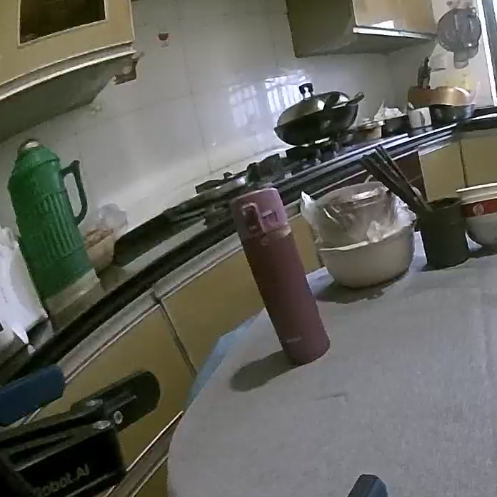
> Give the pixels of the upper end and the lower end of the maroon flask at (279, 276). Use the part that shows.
(251, 191) and (312, 360)
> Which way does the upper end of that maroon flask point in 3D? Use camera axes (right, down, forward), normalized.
(-0.37, -0.91, -0.21)
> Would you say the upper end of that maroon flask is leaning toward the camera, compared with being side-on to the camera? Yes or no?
yes
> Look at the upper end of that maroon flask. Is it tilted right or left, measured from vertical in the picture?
left
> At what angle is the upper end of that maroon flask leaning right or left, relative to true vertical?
0 degrees
